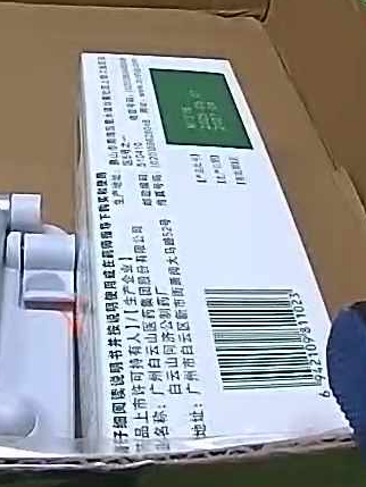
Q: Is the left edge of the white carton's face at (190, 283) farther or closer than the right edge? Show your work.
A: Normal (right, down, forward): x=0.14, y=-0.73, z=-0.67
Result: Closer
